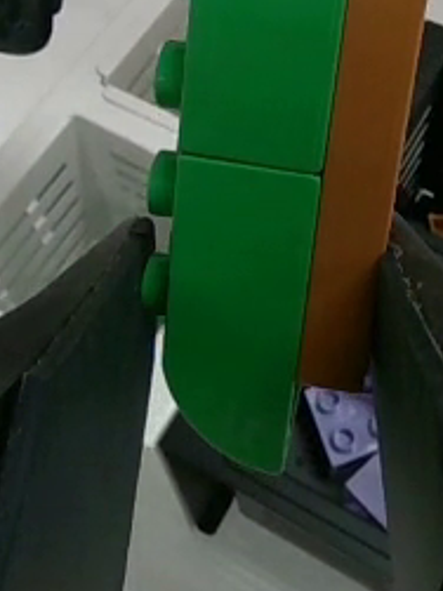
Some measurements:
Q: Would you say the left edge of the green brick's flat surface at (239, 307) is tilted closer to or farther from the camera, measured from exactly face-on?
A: farther
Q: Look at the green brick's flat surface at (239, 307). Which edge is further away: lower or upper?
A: lower
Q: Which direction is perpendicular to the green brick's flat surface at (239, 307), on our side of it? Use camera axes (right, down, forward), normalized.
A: x=-0.17, y=0.51, z=-0.84
